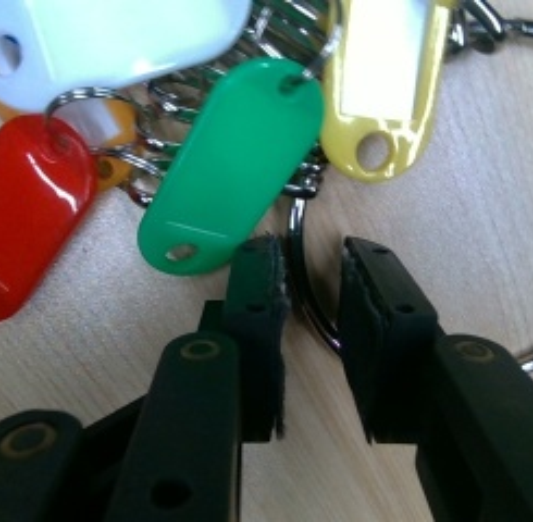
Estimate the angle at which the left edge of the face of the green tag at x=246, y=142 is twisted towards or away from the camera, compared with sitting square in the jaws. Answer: towards by 11°
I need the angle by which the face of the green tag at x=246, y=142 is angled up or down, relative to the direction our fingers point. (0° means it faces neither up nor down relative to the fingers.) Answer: down by 15°
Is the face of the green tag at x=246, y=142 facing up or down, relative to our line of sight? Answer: down
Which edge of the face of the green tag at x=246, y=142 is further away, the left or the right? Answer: right
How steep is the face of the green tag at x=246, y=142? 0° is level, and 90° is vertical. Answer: 16°
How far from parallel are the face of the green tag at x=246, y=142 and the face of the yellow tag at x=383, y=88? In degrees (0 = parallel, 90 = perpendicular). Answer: 15°
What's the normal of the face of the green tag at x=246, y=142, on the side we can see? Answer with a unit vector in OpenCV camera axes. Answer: (0.19, 0.54, -0.82)
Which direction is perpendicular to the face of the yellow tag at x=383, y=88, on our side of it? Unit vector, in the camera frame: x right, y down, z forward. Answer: (0.12, 0.31, -0.94)
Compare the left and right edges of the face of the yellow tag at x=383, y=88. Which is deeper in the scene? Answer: right
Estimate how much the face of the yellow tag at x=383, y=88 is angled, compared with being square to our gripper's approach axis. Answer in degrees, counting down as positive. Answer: 0
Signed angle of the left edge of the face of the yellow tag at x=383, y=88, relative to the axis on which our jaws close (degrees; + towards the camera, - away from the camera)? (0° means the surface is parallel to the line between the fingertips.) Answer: 7
